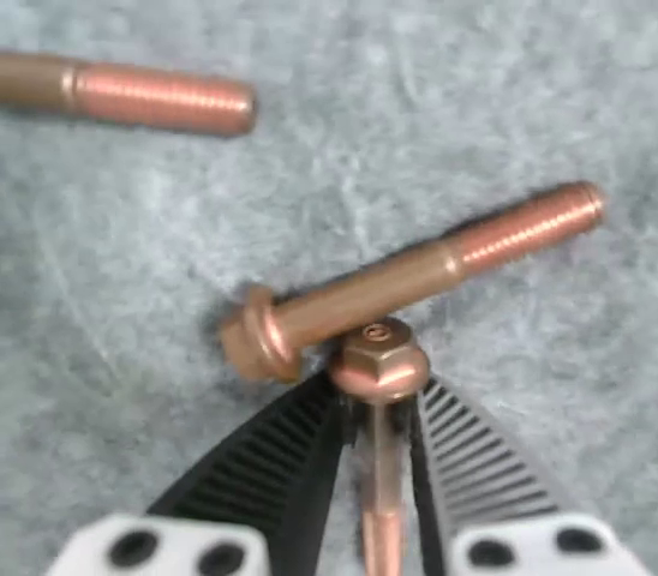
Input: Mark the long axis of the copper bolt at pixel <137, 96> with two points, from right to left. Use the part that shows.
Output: <255, 112> and <0, 79>
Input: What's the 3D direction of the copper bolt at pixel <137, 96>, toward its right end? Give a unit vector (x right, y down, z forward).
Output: [0.99, 0.11, 0.00]
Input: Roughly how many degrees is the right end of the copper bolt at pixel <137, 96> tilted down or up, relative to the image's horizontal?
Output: down by 7 deg
